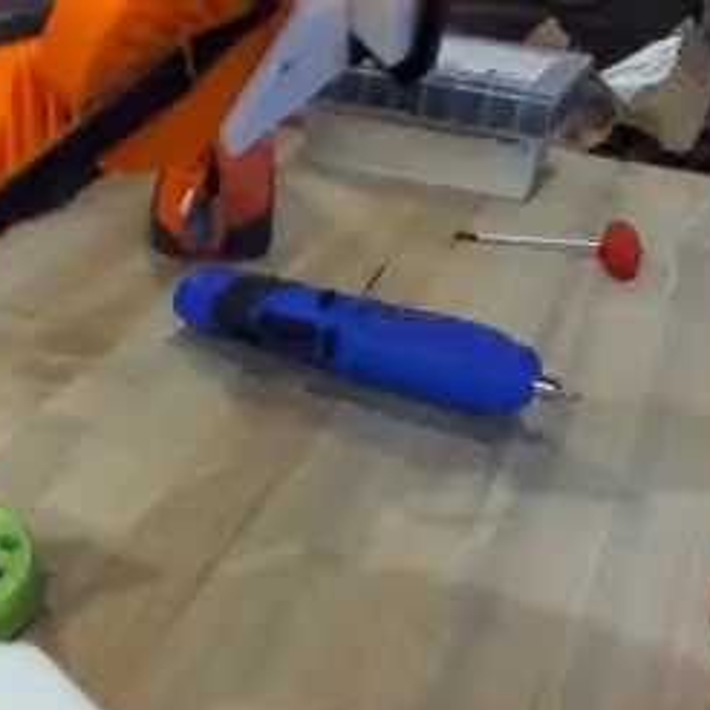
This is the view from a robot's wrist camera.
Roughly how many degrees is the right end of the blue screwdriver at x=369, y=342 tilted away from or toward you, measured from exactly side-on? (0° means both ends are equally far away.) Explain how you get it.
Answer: Ends: right x=569, y=396; left x=175, y=289
Axis, left to right (right, down, forward): [0.91, 0.26, -0.33]
Result: 19° toward me
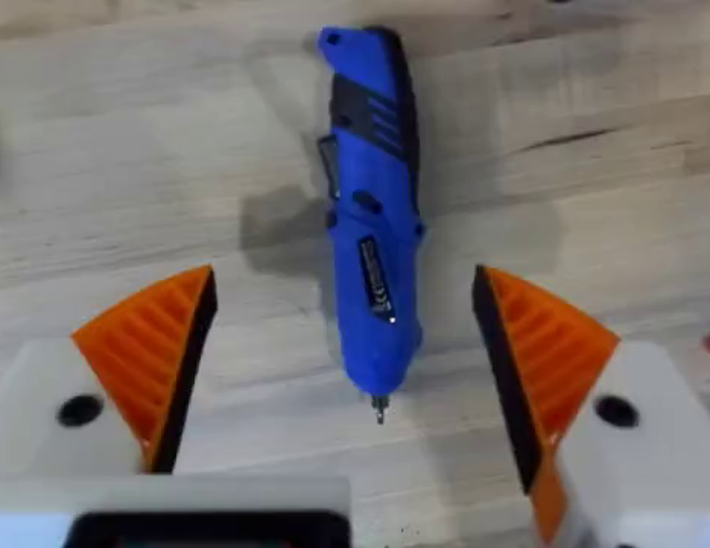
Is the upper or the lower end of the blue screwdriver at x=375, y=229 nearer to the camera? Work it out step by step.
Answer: Ends: lower x=381, y=423; upper x=368, y=25
Axis, upper to lower (right, down, forward): [0.04, 0.98, 0.20]
Result: the upper end
